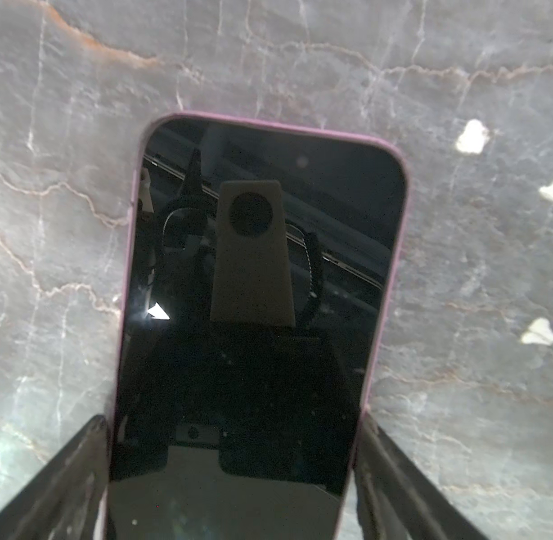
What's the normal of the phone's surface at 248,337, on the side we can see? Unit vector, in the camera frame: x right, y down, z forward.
x=0.16, y=0.10, z=-0.98
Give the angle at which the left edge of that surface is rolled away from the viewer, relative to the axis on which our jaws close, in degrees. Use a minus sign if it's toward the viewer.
0
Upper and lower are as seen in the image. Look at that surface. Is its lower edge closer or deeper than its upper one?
Deeper
